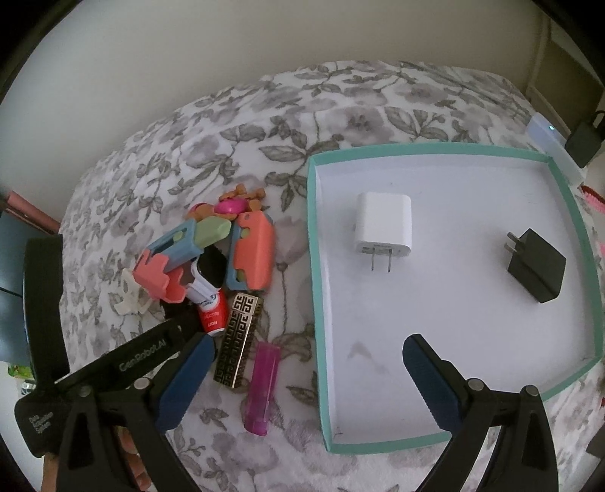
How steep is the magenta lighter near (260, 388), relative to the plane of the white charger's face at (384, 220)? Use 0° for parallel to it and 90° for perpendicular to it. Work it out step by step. Ends: upper (270, 342); lower (251, 434)
Axis, lower to upper (right, down, forward): (0.21, -0.91, 0.36)
Other normal: (-0.24, -0.35, -0.91)
Result: 3 degrees
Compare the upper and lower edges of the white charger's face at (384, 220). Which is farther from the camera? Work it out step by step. Normal (right, down, forward): (-0.24, -0.35, -0.91)
Result: the upper edge
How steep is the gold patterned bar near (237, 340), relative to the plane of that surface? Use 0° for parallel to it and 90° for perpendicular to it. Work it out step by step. Ends: upper (251, 294); lower (225, 386)
Axis, lower to upper (right, down, forward): (0.28, -0.92, 0.27)
Other normal: (-0.24, -0.35, -0.91)
Result: 1 degree
